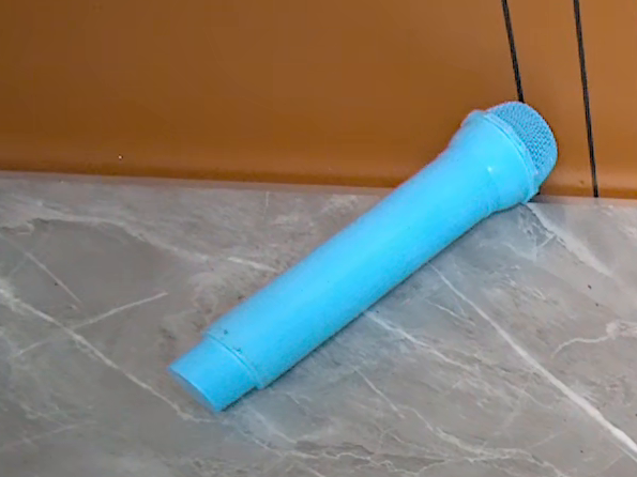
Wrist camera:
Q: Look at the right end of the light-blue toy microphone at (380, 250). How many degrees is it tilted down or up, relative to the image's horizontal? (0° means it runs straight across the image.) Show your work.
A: Ends: right (545, 123); left (194, 394)
Result: up by 38 deg
